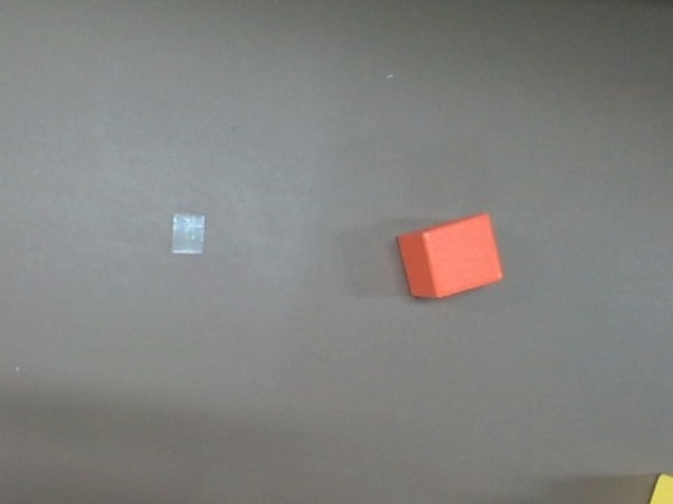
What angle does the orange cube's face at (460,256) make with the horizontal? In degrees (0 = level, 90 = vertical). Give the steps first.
Normal (right, down, forward): [0.28, -0.02, -0.96]
Up: [0.28, -0.01, -0.96]
Result: 0 deg
